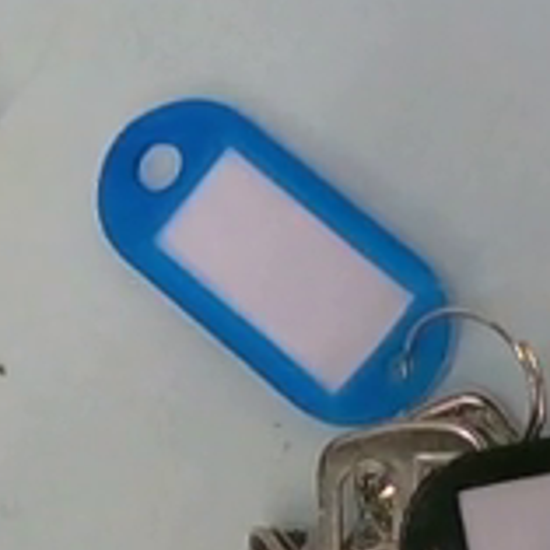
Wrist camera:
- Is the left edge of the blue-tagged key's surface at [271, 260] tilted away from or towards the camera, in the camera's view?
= away
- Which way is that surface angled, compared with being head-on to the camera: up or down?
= up
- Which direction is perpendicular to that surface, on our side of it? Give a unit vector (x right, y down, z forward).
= (-0.33, -0.29, -0.90)
